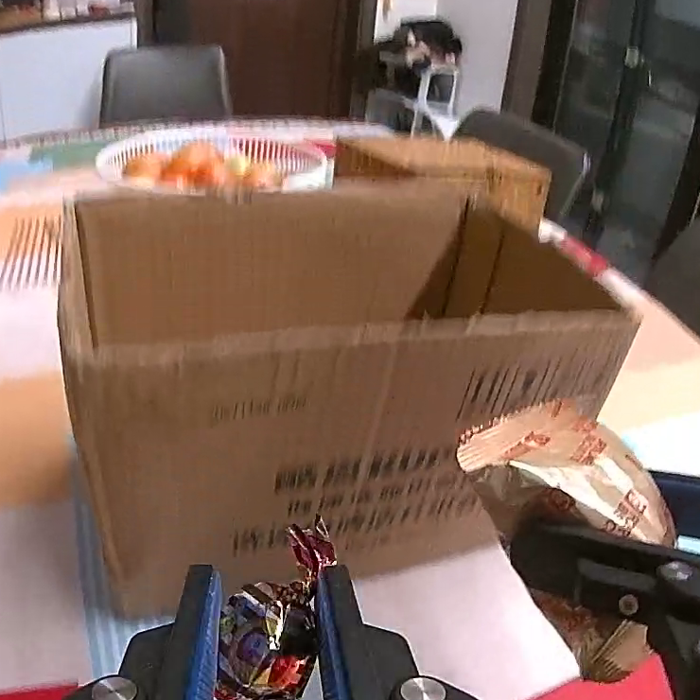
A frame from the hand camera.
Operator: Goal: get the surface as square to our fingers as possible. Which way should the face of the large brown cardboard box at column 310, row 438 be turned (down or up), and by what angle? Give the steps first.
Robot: Normal (right, down, forward): x=0.36, y=0.56, z=-0.75
Fingers: x=-0.15, y=-0.12, z=0.98
Result: turn it up by 28 degrees
